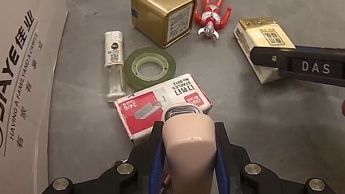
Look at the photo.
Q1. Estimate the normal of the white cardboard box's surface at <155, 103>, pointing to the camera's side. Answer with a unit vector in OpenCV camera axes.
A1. [0.08, -0.52, -0.85]

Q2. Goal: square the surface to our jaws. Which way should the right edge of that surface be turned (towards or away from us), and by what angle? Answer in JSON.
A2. {"turn": "towards", "degrees": 7}

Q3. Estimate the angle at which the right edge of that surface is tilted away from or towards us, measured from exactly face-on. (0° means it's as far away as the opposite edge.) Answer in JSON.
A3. {"direction": "away", "degrees": 1}

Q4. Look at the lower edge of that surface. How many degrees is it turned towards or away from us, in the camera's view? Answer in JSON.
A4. {"direction": "towards", "degrees": 30}

